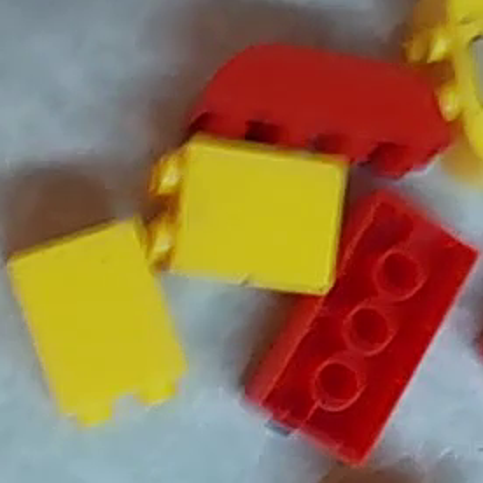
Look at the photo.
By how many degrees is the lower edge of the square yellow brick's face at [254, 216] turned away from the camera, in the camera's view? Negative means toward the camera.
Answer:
-4
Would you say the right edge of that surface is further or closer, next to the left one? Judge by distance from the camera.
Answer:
Further.
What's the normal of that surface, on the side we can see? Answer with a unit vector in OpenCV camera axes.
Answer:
(0.19, -0.05, -0.98)
